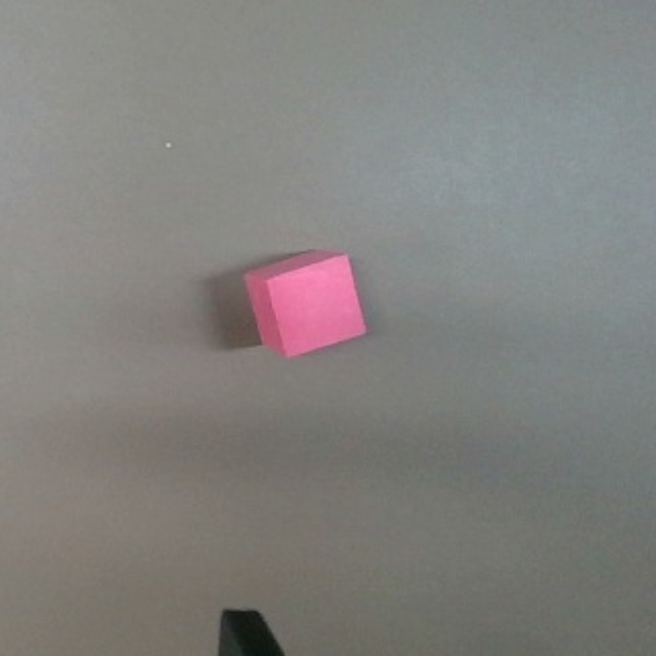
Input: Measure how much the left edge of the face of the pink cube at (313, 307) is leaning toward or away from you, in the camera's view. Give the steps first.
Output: Normal (right, down, forward): (0.34, 0.13, -0.93)
Result: Toward me by 19°.
